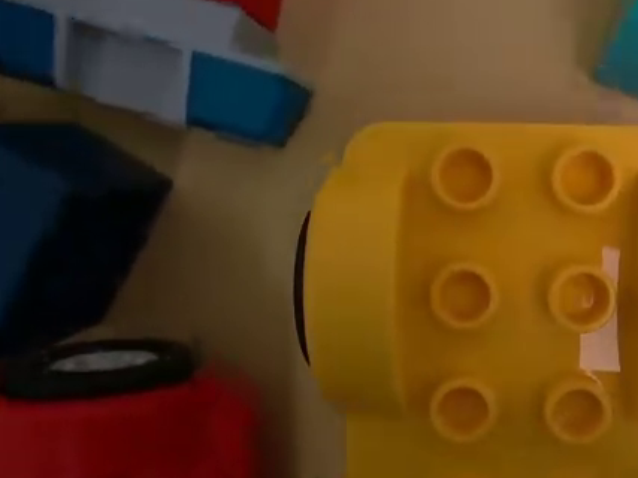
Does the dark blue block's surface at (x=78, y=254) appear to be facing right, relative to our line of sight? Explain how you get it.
Normal (right, down, forward): [0.86, 0.49, -0.13]
Result: yes
